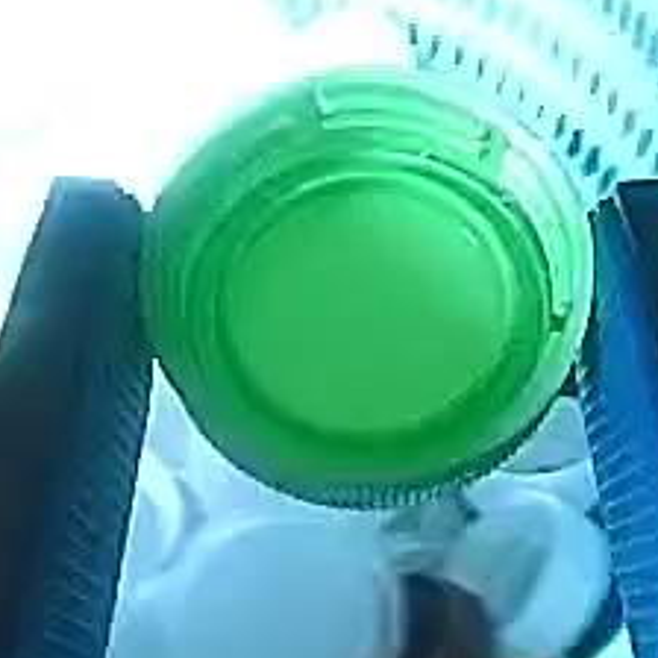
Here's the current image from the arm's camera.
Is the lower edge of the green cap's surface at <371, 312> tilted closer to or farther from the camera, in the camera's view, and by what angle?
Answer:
closer to the camera by 3°
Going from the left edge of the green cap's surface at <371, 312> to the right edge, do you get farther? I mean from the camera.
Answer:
no
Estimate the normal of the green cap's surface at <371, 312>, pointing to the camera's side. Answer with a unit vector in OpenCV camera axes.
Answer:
[-0.17, -0.04, -0.99]
